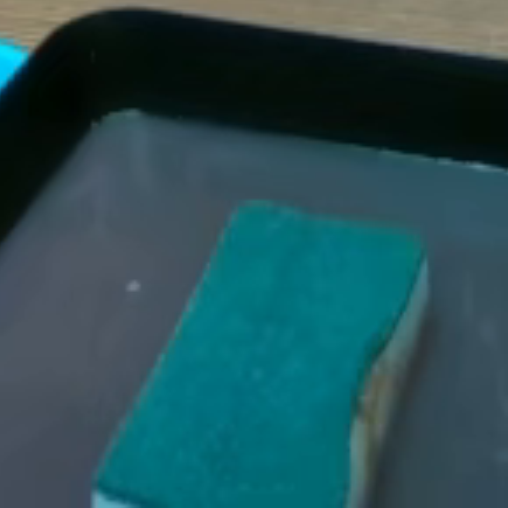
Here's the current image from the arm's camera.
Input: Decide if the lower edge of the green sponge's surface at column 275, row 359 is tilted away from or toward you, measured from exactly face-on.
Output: toward me
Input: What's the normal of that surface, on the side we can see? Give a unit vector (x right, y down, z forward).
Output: x=-0.06, y=-0.71, z=-0.70
